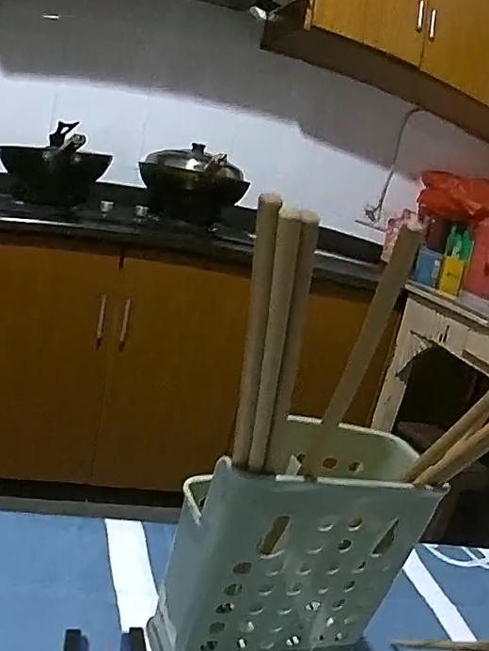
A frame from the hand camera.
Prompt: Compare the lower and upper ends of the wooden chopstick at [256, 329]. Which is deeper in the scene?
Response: Lower

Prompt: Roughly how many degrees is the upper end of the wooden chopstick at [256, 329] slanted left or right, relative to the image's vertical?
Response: Right by 6 deg

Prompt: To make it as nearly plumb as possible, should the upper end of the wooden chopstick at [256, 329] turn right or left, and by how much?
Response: Turn it right by 7 deg

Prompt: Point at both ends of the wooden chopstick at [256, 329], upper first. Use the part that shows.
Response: [269, 192] and [238, 467]

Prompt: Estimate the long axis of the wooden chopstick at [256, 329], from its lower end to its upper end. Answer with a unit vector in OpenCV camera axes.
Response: x=0.09, y=-0.80, z=-0.60

